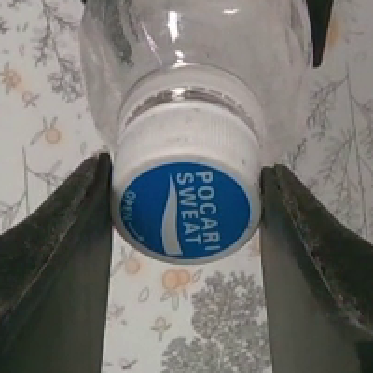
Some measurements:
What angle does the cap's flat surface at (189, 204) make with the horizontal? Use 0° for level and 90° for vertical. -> 46 deg.
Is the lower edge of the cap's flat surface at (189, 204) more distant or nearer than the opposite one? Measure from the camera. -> More distant.
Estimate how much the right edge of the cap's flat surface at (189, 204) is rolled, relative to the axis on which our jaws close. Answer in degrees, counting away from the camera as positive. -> 1
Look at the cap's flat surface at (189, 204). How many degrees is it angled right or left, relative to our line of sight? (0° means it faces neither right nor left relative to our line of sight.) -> 0 deg.
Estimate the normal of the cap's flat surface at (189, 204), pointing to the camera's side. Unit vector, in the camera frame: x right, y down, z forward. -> [0.00, 0.55, -0.84]
